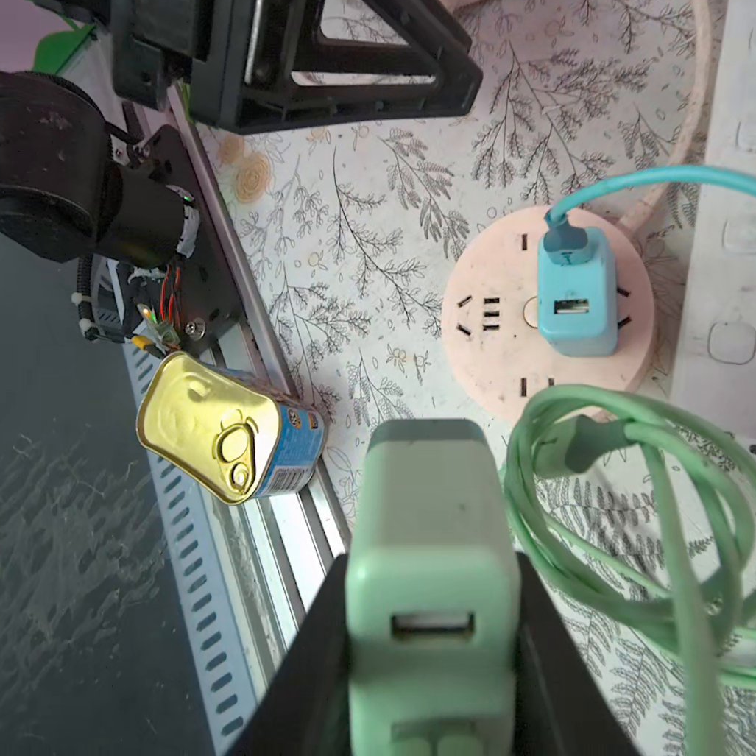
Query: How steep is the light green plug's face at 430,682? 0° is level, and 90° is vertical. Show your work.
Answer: Normal (right, down, forward): (-0.10, 0.30, -0.95)
Up: (-0.52, -0.11, -0.85)
Result: 34°.
